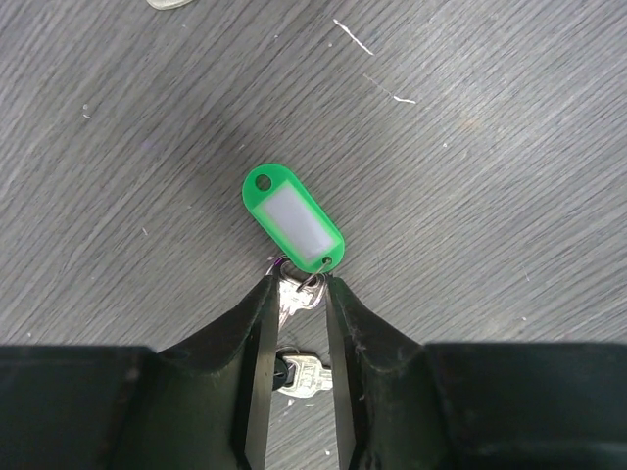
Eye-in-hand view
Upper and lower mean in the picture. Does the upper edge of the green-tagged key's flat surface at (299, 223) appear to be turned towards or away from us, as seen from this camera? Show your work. Normal (right, down, forward): x=-0.01, y=0.29, z=-0.96
Result: towards
